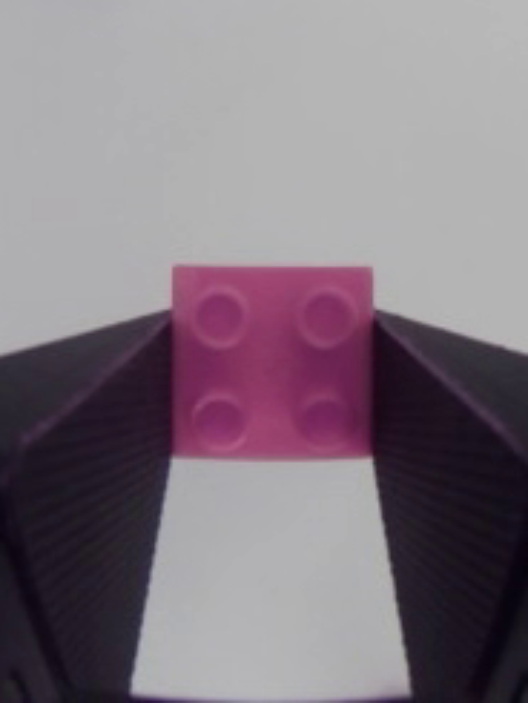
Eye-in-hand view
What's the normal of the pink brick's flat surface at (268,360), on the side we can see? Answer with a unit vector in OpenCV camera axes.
(-0.01, 0.15, -0.99)
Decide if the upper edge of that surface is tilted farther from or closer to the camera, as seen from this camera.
Closer
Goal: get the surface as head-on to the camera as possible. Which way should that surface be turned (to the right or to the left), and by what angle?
0°
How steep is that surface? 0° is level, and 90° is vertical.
14°
